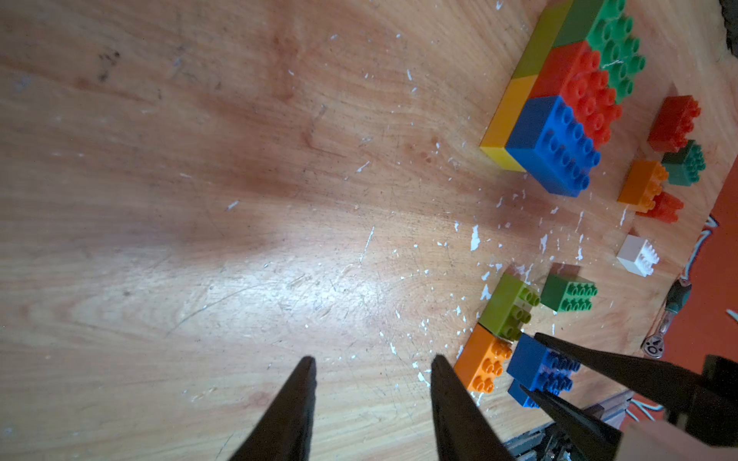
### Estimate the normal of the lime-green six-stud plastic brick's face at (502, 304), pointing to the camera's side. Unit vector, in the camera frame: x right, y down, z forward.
[-0.73, -0.39, -0.56]

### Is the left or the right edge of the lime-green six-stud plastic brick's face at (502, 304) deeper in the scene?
Left

